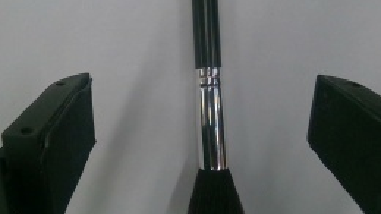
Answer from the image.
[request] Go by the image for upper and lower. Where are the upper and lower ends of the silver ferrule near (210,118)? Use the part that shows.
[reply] (208,67) and (212,169)
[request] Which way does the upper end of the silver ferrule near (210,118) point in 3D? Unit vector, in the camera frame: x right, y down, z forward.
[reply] (-0.04, -1.00, 0.01)
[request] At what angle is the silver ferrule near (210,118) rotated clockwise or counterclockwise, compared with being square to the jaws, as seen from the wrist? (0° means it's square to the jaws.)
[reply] 2° counterclockwise
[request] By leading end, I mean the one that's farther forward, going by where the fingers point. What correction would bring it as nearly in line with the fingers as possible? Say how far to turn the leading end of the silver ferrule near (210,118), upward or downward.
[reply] turn it 69° downward
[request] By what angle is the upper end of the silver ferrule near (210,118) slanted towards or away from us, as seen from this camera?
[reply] 2° towards us
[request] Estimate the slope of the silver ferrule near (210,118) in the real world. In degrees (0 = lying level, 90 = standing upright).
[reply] 6°
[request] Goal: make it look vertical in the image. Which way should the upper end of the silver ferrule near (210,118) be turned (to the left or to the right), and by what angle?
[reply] turn it 3° to the right
